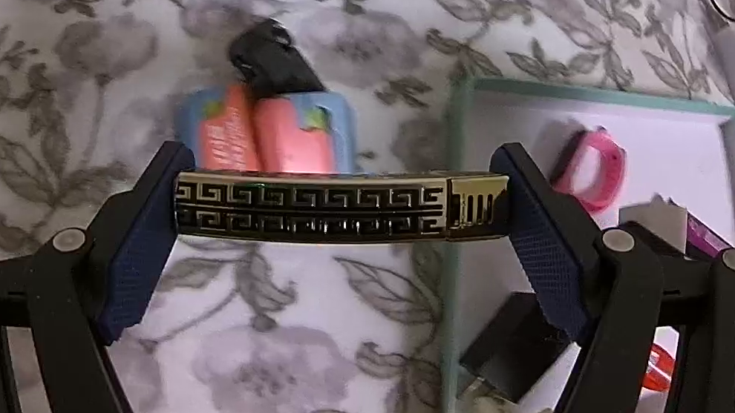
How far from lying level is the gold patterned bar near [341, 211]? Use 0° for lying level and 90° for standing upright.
7°.
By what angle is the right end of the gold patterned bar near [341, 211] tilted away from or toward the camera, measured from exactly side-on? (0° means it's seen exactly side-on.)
3° away from the camera.
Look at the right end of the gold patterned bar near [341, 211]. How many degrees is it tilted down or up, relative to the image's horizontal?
0°.
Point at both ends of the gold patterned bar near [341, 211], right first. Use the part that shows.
[508, 204] and [174, 202]
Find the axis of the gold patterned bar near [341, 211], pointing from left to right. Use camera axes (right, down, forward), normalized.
[1.00, 0.00, 0.10]
